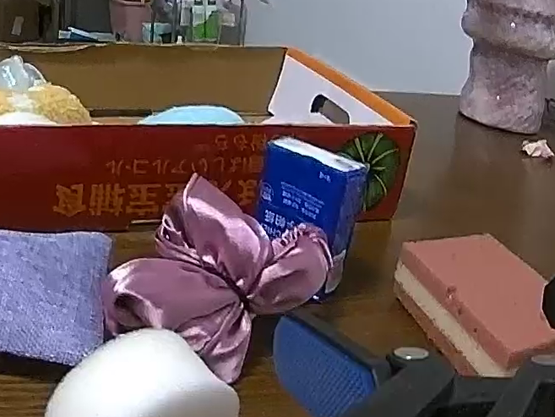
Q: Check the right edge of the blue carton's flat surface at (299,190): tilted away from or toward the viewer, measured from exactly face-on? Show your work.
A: Normal (right, down, forward): [-0.61, 0.20, -0.77]
Result: Toward the viewer.
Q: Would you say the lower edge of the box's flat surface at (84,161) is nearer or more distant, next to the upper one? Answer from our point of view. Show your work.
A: Normal (right, down, forward): [0.36, 0.49, -0.80]
Result: More distant.
